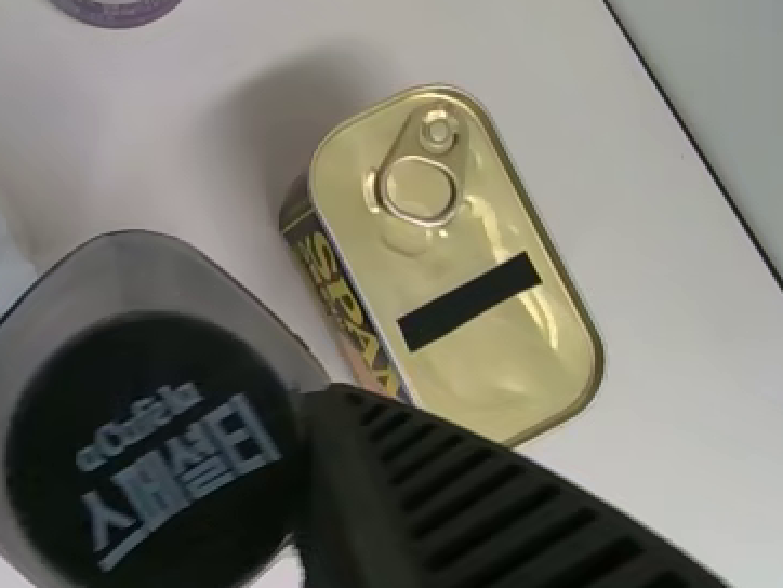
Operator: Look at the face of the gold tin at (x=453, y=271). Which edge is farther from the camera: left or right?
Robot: The right edge.
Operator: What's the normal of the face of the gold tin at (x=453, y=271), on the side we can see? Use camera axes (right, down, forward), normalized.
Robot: (0.32, -0.08, -0.94)
